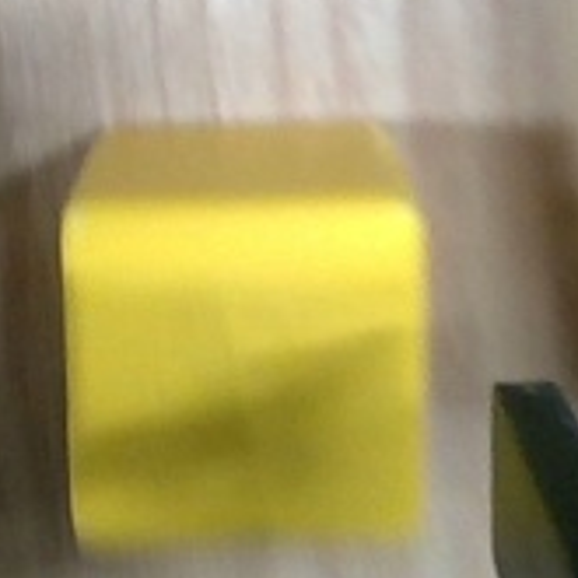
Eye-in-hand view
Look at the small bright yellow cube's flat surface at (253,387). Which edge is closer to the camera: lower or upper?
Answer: Upper.
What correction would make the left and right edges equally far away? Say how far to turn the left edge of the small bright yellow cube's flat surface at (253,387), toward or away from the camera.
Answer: Turn it toward the camera by 3 deg.
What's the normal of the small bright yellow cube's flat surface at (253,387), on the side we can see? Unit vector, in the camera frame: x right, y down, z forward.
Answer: x=-0.03, y=0.34, z=-0.94
